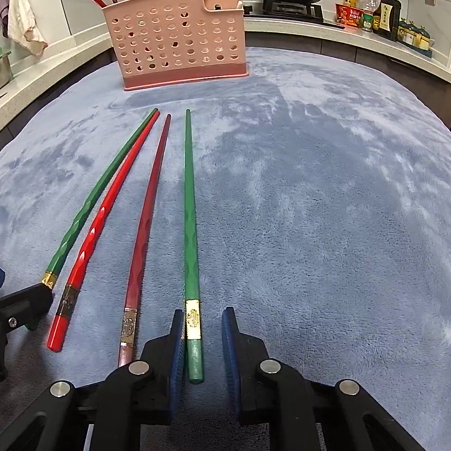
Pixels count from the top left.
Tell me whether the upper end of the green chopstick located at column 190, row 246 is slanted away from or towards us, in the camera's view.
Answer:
away
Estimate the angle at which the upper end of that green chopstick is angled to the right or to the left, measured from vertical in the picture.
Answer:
2 deg left
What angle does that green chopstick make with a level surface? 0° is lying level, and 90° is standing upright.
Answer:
0 deg
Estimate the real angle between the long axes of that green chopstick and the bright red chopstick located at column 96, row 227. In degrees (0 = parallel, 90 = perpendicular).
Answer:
12 deg
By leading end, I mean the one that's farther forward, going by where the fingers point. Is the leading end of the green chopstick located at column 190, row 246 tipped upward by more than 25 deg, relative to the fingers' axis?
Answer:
yes
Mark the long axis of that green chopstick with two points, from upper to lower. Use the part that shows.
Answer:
column 188, row 109 and column 196, row 383
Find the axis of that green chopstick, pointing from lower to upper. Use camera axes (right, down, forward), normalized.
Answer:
x=-0.10, y=-0.77, z=0.63
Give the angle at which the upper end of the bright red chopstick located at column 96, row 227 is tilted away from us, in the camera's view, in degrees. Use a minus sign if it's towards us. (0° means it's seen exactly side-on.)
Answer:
39
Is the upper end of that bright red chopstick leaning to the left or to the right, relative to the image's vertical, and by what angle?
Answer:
24 deg right
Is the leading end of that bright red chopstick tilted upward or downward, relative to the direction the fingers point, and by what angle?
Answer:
44 deg up
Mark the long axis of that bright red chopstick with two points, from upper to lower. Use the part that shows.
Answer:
column 158, row 110 and column 53, row 351
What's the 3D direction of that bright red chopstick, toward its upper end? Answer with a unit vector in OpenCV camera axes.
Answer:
x=0.10, y=-0.79, z=0.61
